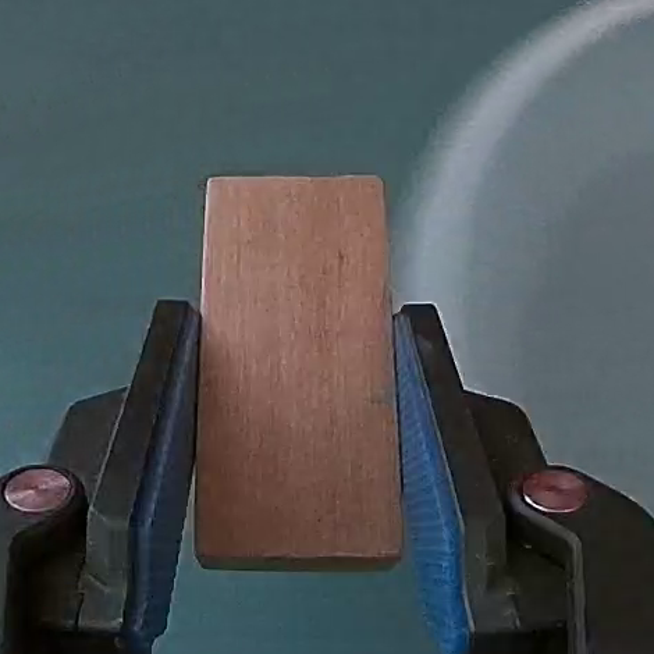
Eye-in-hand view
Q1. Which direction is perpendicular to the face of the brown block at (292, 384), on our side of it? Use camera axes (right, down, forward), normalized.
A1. x=0.01, y=-0.37, z=-0.93

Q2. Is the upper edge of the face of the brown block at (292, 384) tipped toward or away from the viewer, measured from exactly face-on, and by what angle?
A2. away by 18 degrees

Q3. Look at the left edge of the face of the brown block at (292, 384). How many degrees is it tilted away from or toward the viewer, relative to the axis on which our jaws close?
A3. away by 2 degrees

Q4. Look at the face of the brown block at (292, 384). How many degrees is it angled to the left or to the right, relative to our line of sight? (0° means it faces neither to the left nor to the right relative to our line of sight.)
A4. left by 2 degrees

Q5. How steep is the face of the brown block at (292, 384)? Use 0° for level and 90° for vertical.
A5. 13 degrees

